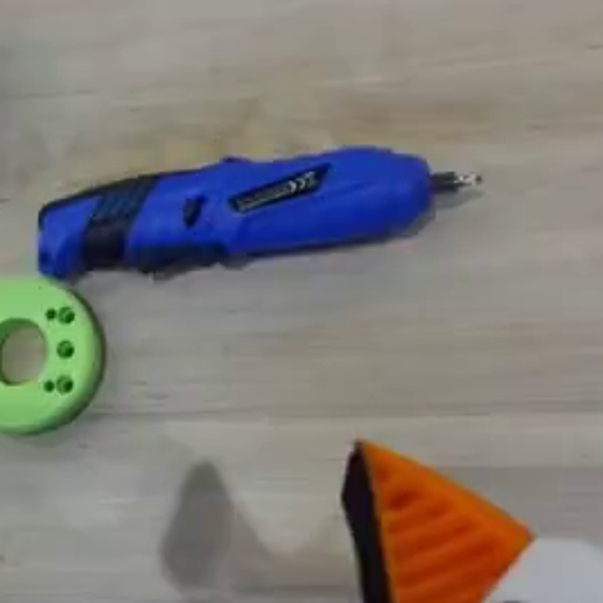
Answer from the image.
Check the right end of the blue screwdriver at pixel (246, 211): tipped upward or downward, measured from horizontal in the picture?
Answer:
Up.
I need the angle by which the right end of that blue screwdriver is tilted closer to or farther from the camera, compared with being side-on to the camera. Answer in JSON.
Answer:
{"direction": "closer", "degrees": 5}
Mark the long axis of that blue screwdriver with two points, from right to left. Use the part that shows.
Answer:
(479, 178) and (35, 242)
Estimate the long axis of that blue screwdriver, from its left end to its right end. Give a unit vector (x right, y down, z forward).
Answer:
[0.99, -0.10, -0.04]
